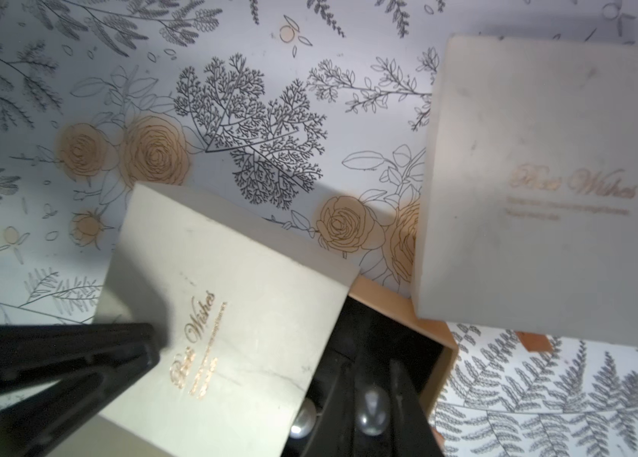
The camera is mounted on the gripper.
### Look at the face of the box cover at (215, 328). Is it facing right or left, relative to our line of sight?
left

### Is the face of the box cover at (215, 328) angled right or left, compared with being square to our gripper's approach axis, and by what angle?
left by 4 degrees

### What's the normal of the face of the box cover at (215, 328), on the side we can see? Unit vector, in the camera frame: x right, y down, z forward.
(-0.27, 0.05, -0.96)

